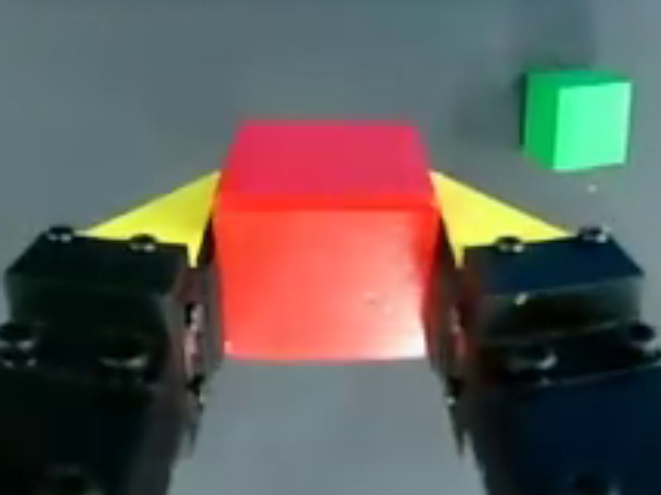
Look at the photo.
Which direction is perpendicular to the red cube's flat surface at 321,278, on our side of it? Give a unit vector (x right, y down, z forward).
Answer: (-0.01, 0.51, -0.86)
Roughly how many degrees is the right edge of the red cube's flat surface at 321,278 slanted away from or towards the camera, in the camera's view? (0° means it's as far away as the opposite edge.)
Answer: Towards by 2 degrees.
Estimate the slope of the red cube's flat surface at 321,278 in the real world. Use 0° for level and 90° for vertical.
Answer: 8 degrees.
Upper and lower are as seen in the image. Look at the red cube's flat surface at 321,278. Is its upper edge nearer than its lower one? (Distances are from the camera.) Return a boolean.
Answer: True
